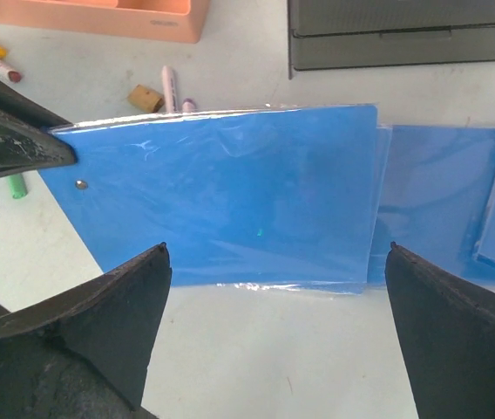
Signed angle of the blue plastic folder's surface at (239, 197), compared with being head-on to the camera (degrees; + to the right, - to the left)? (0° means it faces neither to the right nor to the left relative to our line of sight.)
-8
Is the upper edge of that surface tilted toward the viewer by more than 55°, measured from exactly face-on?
No.
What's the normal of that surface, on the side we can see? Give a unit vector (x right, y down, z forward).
(-0.09, 0.67, -0.74)
